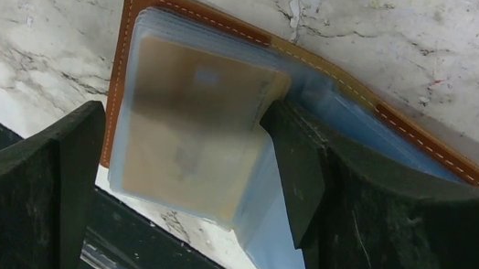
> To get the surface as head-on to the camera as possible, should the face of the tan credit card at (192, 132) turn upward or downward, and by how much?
Turn it 36 degrees up
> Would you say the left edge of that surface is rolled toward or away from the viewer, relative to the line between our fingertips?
Away
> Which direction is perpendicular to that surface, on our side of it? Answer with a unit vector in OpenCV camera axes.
[-0.12, 0.58, -0.80]
